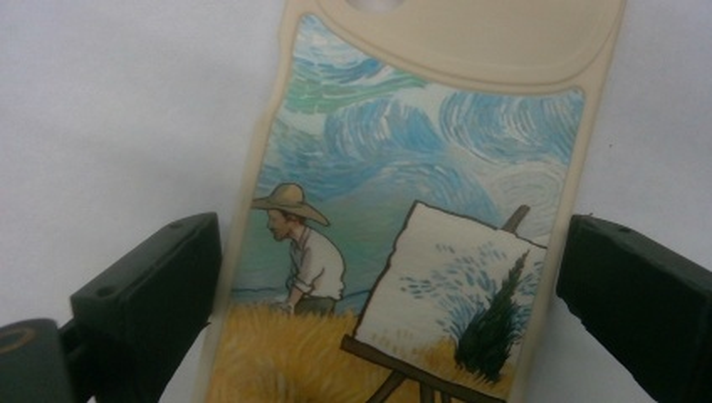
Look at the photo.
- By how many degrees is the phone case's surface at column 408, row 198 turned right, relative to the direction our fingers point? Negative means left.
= 0
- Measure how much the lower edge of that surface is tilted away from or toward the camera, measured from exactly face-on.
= Toward by 2°
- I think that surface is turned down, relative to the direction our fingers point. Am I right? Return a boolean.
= False
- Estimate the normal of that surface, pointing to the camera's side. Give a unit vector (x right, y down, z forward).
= x=0.01, y=-0.02, z=-1.00
